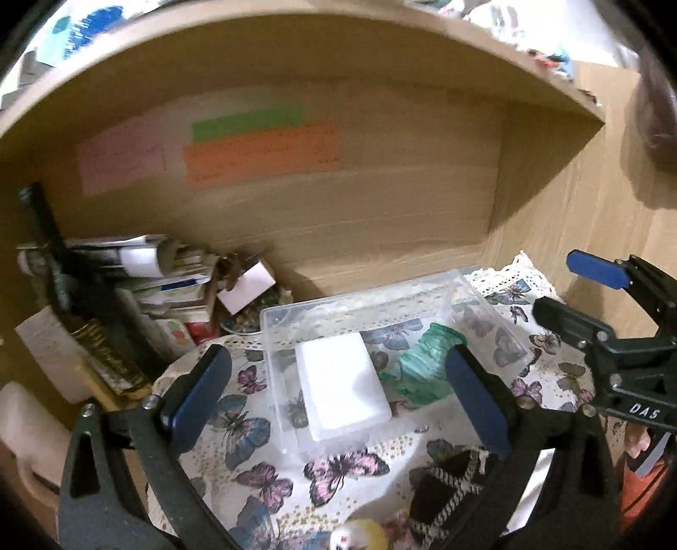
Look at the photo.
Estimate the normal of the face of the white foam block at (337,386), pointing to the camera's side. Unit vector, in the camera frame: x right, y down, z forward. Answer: (-0.03, -0.80, -0.60)
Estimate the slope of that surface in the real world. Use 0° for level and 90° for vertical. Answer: 2 deg
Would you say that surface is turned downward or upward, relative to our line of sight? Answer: Up
